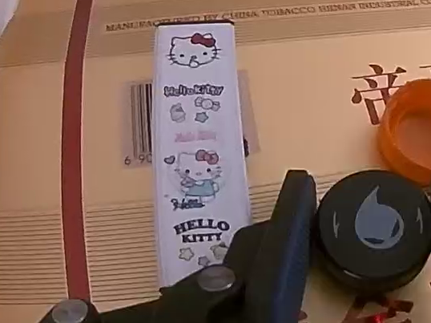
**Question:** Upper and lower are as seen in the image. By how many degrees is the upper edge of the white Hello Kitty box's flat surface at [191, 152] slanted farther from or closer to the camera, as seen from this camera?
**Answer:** farther by 24 degrees

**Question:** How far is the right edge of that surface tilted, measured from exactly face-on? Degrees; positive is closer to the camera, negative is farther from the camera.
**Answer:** 4

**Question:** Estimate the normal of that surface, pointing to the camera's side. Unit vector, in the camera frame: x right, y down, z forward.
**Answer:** (-0.02, -0.39, -0.92)

